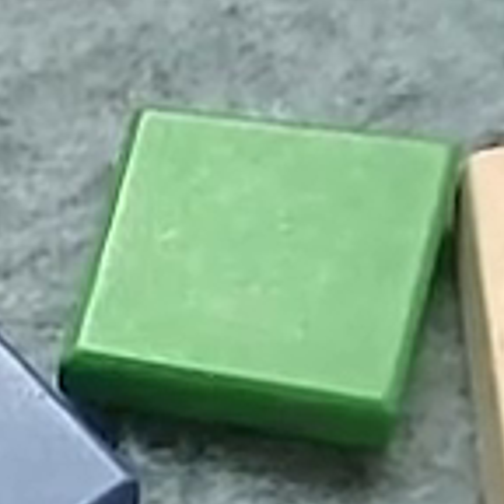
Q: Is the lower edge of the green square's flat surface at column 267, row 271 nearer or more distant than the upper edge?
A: Nearer
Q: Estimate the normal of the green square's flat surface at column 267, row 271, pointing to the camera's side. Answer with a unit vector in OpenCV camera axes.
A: (0.07, -0.56, -0.82)
